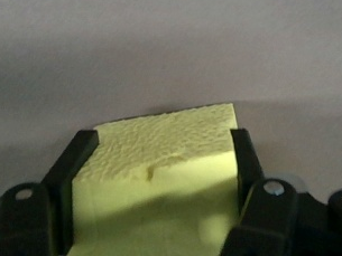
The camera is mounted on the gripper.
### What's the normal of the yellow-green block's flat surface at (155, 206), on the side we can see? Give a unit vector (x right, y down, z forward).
[0.03, 0.37, -0.93]

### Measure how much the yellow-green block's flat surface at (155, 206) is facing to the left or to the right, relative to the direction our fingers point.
4 deg right

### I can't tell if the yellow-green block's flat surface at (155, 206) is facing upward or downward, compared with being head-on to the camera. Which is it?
Down

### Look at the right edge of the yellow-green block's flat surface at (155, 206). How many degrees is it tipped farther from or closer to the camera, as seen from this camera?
0 deg

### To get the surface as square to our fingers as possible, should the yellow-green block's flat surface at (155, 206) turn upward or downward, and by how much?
Turn it 2 deg down

